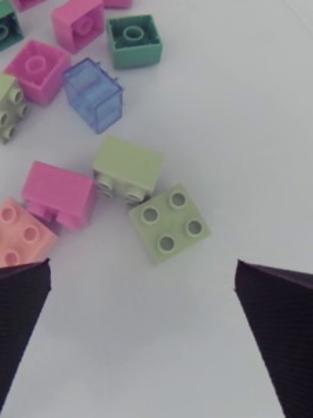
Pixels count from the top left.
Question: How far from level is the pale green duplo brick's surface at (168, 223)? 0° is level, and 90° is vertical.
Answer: 1°

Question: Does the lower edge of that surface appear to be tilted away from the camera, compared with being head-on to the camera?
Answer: no

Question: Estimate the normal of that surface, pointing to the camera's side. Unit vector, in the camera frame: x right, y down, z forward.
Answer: [0.10, -0.23, -0.97]

